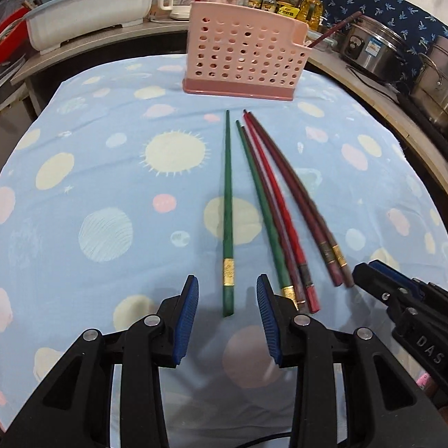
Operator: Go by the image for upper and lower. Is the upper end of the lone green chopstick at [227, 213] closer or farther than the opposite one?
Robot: farther
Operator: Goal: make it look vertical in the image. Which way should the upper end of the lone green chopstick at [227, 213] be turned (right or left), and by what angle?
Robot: 0°
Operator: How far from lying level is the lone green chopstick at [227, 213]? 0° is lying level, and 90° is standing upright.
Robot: 1°
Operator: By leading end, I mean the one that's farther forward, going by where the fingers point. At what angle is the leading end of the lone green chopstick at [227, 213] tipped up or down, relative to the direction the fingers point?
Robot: 44° up
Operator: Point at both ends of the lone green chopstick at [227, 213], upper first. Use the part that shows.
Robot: [227, 110] and [228, 317]
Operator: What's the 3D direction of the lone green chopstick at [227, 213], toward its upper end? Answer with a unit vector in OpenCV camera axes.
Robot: (0.01, -0.86, 0.51)
